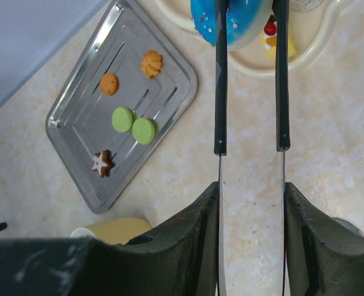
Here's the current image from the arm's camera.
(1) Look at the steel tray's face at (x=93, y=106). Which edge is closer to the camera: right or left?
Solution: The right edge.
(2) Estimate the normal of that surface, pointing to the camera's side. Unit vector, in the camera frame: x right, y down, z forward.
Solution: [-0.65, 0.02, -0.76]
